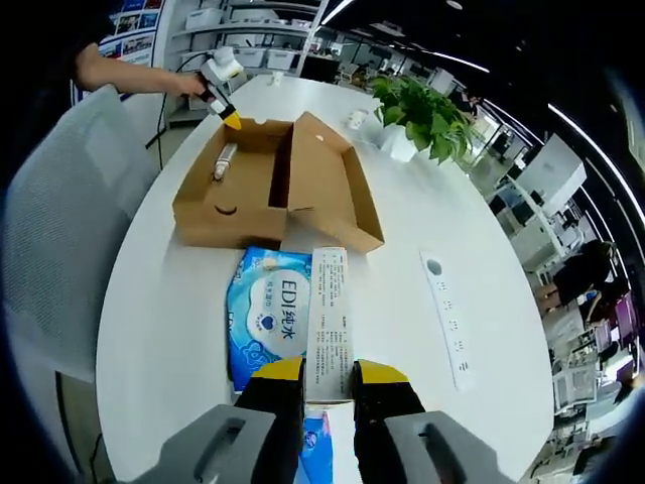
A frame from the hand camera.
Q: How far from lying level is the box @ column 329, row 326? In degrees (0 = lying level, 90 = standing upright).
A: 7°
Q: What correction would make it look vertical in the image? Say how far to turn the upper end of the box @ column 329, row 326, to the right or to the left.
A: turn it to the right by 1°
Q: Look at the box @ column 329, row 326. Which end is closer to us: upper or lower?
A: the lower end
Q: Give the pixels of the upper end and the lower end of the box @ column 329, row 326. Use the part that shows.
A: column 328, row 247 and column 330, row 404
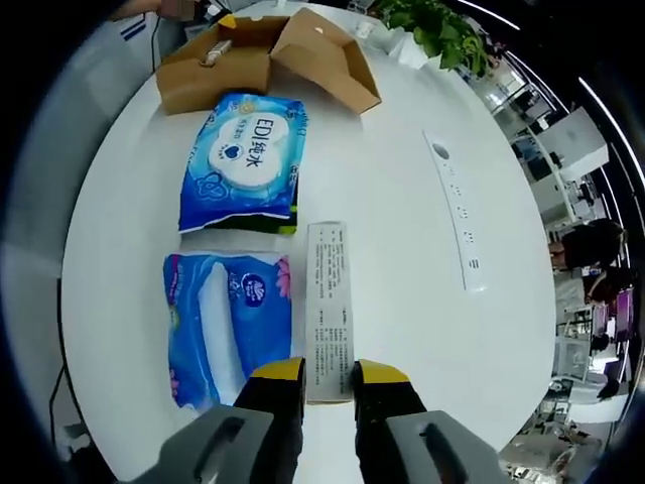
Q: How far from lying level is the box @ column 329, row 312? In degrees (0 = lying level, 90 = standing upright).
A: 12°
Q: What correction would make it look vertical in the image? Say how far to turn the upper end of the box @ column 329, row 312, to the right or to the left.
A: 0°
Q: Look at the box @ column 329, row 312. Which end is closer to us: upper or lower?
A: the lower end
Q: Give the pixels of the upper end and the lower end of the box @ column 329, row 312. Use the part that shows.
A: column 330, row 222 and column 328, row 402
